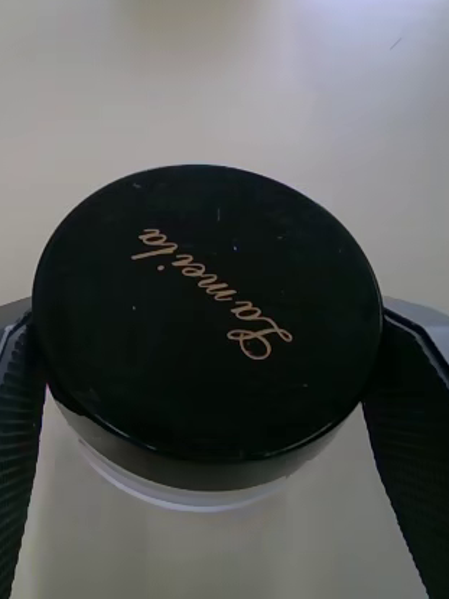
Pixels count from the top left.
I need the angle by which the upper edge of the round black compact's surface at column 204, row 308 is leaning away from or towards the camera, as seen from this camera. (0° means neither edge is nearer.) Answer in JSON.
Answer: {"direction": "away", "degrees": 30}
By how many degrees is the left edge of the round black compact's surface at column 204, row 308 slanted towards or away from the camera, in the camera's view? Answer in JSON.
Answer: {"direction": "towards", "degrees": 5}
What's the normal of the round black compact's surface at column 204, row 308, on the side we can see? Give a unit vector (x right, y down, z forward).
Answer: x=0.10, y=-0.51, z=-0.86
